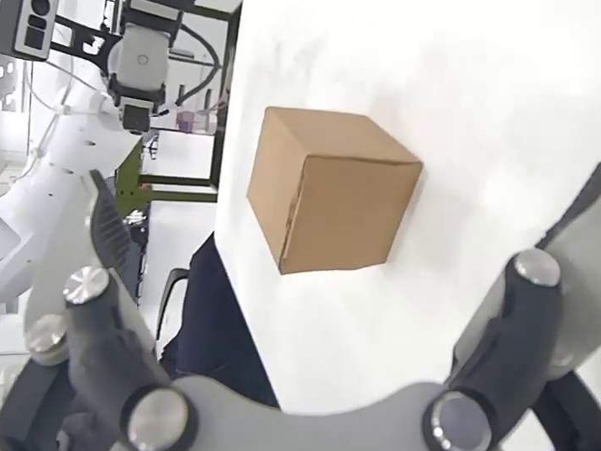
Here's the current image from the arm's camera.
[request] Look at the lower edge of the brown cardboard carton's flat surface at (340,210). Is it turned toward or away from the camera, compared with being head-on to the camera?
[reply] away
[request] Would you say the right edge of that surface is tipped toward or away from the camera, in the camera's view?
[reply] away
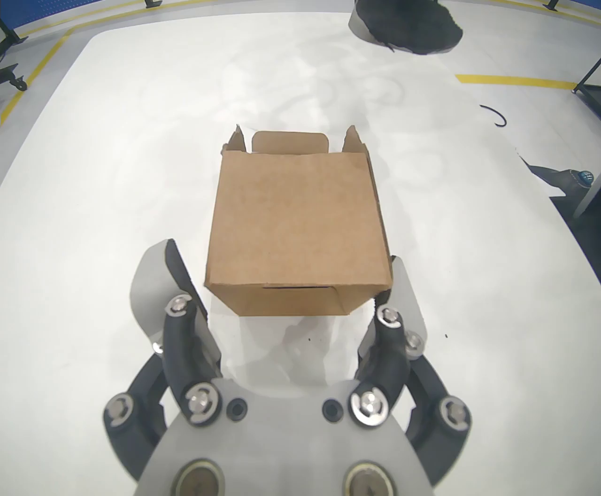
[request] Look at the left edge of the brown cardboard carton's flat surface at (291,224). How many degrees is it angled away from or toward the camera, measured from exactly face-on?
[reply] toward by 2°
